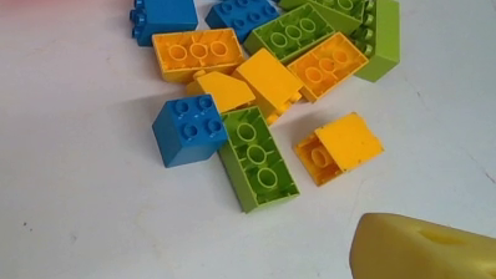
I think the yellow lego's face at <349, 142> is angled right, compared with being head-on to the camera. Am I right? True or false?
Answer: true
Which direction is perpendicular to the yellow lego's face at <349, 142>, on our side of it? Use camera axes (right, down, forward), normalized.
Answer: (0.38, -0.39, -0.84)
